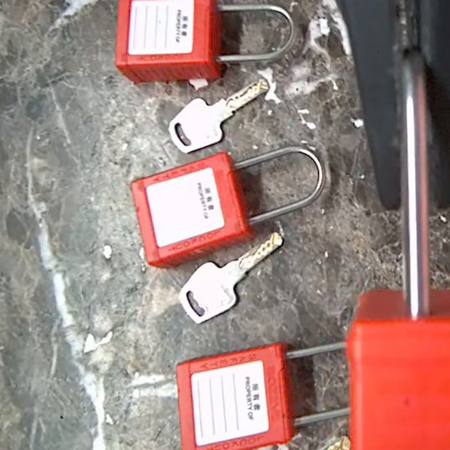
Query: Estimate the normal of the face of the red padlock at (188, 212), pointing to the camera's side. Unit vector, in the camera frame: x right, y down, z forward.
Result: (-0.25, -0.14, -0.96)
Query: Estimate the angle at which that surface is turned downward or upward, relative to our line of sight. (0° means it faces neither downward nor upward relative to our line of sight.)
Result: 9 degrees upward
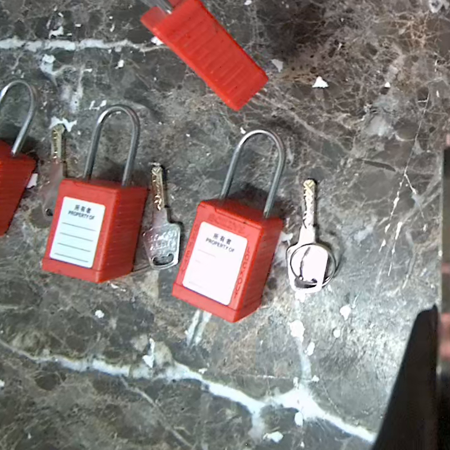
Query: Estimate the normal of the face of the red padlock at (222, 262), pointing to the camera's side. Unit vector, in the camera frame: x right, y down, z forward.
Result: (-0.59, 0.11, -0.80)
